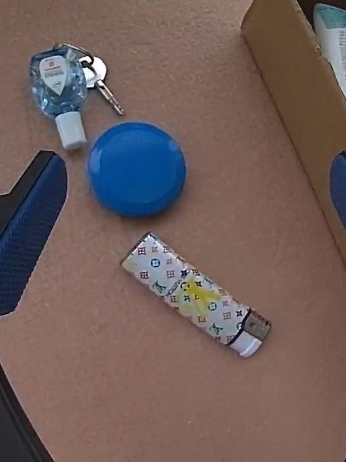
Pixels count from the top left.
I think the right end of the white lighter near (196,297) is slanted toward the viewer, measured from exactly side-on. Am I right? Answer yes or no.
no
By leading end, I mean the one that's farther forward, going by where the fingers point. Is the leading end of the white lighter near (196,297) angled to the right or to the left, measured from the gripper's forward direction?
left
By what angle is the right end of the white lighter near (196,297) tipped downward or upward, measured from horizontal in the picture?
down by 38°
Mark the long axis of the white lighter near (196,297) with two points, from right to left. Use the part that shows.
(261,344) and (134,246)
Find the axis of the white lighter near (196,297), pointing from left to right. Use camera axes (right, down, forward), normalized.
[0.74, 0.67, 0.07]
